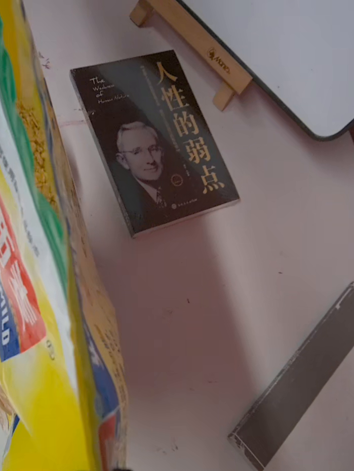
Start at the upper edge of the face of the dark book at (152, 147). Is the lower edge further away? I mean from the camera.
No
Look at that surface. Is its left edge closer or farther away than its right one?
Closer
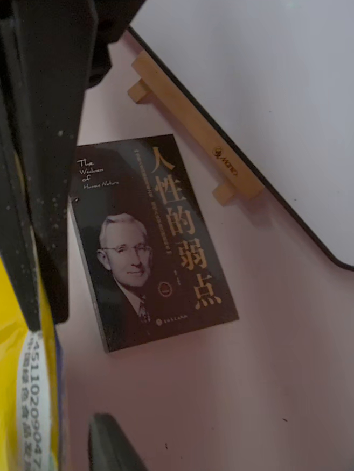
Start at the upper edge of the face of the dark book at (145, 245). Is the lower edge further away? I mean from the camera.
No
